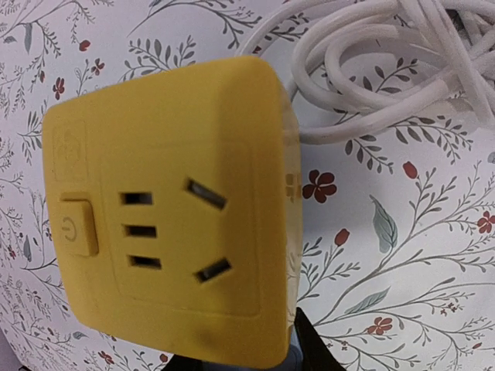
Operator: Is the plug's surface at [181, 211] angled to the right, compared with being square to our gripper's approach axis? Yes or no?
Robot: No.
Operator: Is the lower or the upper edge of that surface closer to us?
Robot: Upper.
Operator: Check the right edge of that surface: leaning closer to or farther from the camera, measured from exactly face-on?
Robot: Closer.
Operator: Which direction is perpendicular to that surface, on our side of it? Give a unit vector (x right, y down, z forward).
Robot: [-0.21, 0.10, -0.97]
